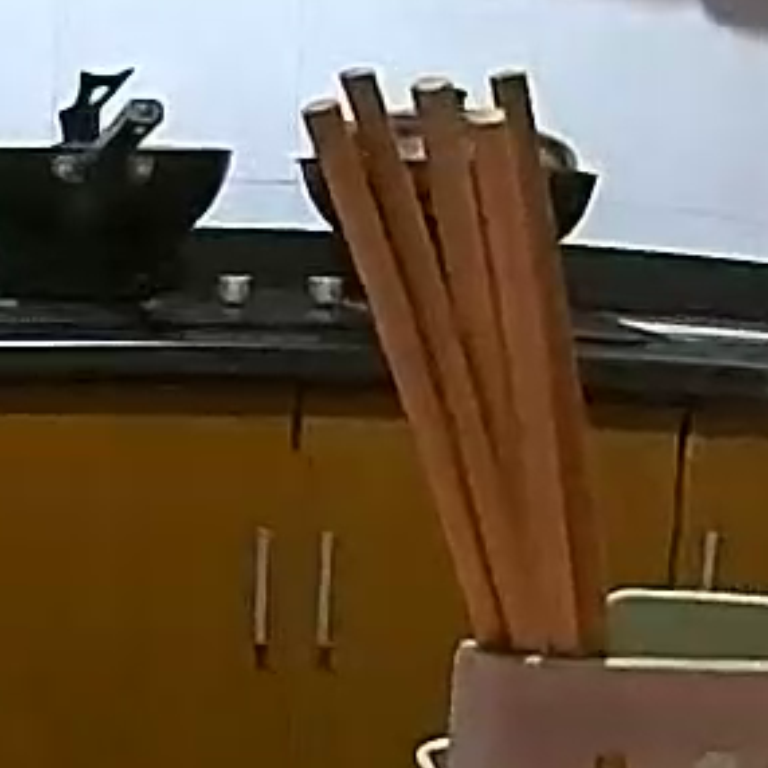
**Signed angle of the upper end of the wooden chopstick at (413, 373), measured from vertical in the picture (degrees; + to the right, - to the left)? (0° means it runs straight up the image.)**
-18

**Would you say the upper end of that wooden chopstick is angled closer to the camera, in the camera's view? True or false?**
true

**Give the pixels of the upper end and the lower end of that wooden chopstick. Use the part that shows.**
(322, 101) and (497, 649)

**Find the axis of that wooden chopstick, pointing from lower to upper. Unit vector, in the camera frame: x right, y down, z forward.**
x=-0.28, y=-0.88, z=-0.39

